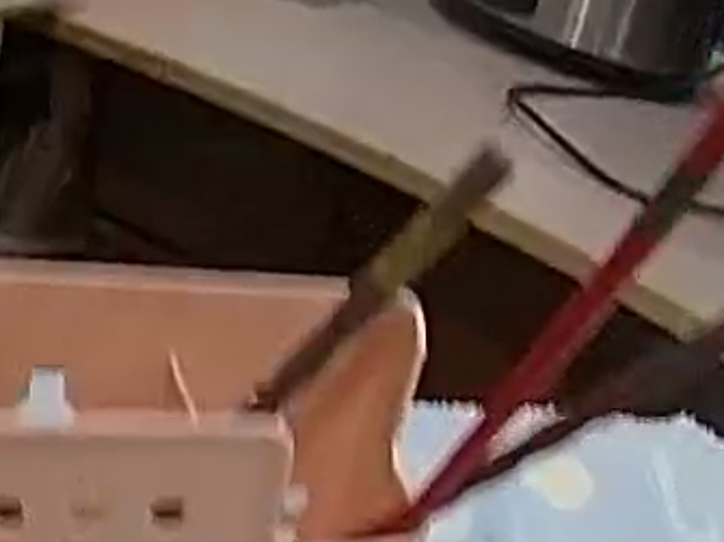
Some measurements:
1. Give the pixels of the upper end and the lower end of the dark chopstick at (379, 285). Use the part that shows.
(505, 155) and (252, 416)
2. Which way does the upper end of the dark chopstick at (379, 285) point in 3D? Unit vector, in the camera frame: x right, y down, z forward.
(0.66, -0.69, -0.29)
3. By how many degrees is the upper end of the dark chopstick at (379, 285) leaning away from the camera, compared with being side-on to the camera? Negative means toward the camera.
-17
